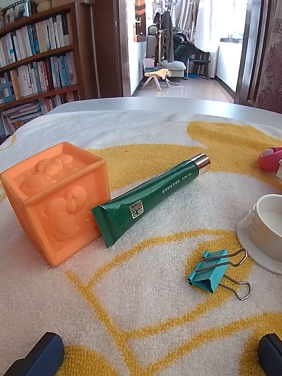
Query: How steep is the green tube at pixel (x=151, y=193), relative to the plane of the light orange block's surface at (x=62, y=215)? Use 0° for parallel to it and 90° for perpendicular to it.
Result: 8°
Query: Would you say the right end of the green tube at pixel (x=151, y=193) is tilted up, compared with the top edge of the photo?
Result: yes
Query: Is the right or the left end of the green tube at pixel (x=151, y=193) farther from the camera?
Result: right
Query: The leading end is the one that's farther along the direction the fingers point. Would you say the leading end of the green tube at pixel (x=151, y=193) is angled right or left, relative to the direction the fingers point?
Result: right
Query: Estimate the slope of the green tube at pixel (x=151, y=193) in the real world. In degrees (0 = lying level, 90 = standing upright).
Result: 1°
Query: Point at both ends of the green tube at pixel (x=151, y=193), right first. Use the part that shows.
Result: (x=208, y=157) and (x=95, y=233)
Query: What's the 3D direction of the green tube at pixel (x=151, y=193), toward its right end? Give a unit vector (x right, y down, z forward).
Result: x=0.67, y=-0.43, z=0.61
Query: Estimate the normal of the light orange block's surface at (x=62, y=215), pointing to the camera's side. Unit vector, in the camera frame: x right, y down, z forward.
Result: x=0.63, y=0.36, z=-0.68
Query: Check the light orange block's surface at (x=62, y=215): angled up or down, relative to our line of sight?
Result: down
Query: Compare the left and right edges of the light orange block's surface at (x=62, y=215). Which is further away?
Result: right
